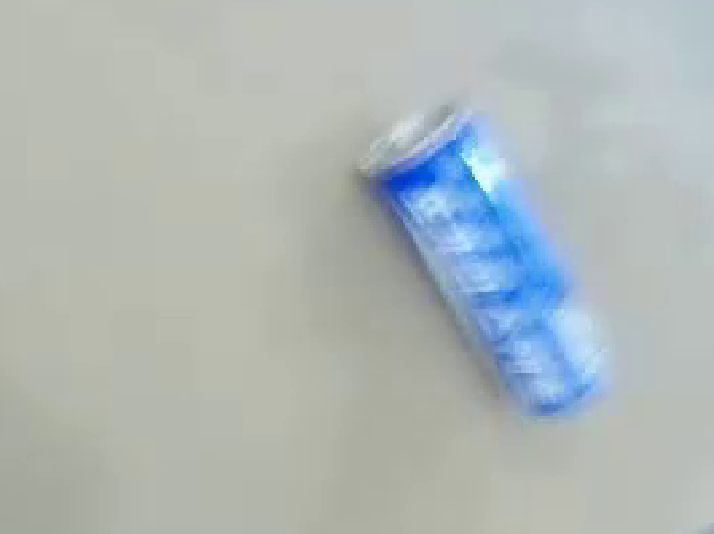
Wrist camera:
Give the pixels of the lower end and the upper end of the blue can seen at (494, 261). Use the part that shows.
(568, 411) and (408, 118)
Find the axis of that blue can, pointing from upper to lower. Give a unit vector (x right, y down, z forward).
(0.51, 0.80, 0.32)
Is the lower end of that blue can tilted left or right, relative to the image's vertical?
right
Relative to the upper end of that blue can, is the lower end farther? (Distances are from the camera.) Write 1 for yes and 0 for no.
1
